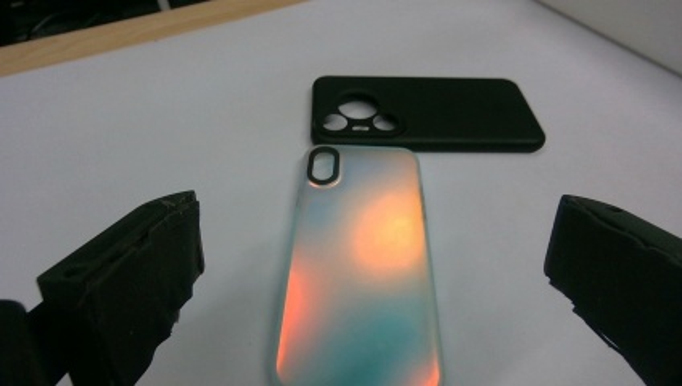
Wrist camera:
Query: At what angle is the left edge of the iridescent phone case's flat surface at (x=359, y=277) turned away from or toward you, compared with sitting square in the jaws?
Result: 3 deg toward me
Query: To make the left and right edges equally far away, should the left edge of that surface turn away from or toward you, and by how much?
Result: Turn it 6 deg away from me
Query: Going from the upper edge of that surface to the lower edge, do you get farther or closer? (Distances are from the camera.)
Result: Closer
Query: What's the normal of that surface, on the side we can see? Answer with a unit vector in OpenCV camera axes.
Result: [0.05, -0.59, -0.80]
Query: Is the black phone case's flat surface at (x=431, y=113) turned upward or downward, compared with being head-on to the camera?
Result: Upward
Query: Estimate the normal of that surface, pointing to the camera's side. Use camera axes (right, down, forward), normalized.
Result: [0.04, -0.60, -0.80]
